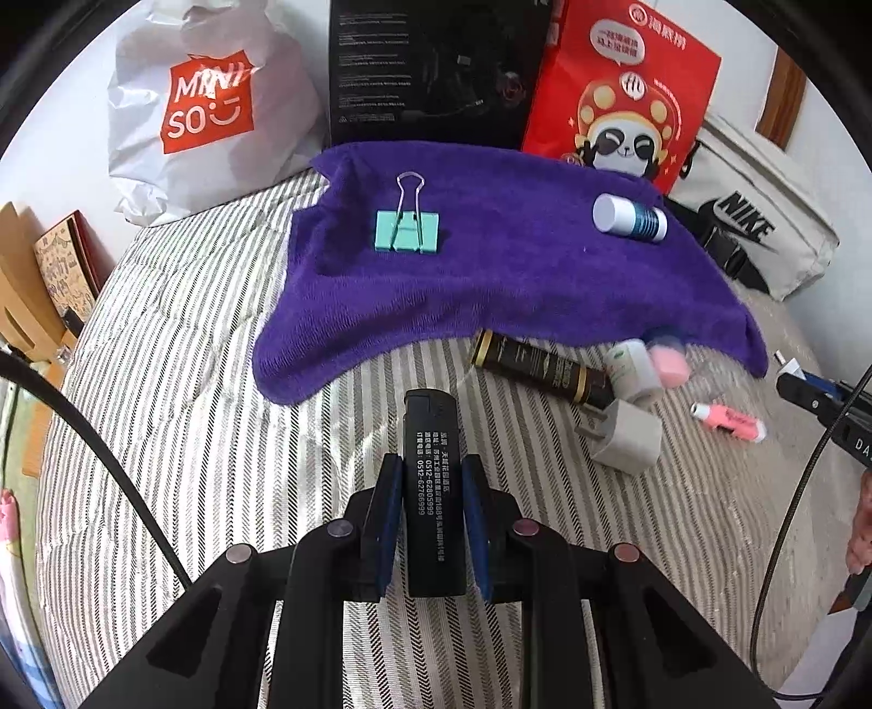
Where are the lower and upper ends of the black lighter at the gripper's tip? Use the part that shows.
(x=437, y=597) and (x=430, y=388)
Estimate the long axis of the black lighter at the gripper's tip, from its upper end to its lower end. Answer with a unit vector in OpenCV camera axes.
x=0.04, y=0.82, z=-0.57
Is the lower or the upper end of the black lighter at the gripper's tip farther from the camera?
Upper.
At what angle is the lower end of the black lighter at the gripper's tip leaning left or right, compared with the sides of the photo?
2° right.
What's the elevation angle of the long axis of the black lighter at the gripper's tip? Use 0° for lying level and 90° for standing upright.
1°.
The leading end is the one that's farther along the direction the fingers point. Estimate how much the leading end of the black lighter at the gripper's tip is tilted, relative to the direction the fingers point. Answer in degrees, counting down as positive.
-44
